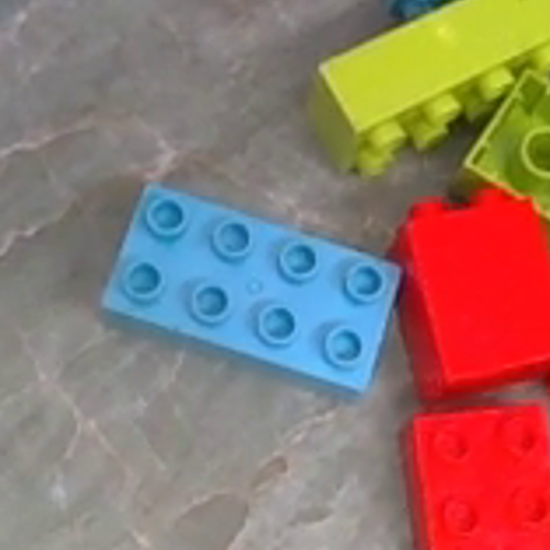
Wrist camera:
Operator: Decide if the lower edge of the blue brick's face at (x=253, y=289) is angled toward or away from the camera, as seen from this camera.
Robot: Toward the camera
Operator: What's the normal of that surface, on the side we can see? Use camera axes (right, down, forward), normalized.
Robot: [0.07, -0.26, -0.96]
